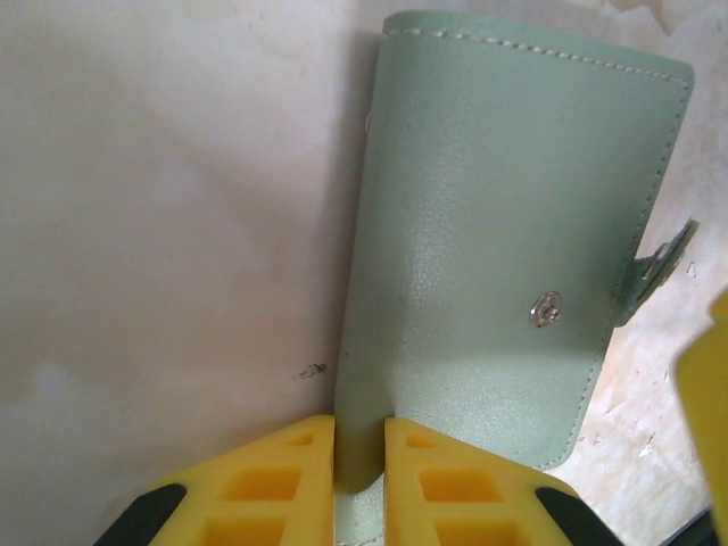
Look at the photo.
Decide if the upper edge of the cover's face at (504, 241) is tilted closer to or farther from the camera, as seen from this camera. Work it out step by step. Normal (right, down, forward): x=0.43, y=0.34, z=-0.83
Result: closer to the camera
